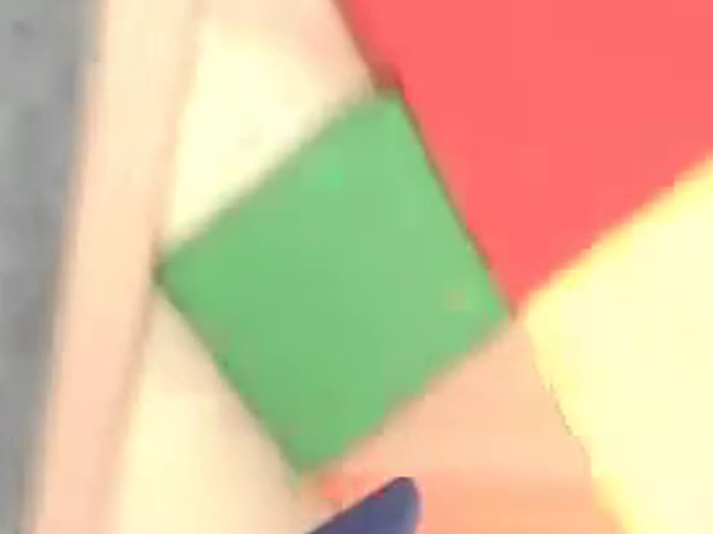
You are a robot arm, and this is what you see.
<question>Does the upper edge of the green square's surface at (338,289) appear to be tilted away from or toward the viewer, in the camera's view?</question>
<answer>toward</answer>
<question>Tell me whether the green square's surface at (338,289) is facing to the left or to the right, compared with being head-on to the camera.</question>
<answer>right</answer>
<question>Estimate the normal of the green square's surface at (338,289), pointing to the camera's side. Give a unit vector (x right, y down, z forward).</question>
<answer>(0.35, 0.15, -0.92)</answer>
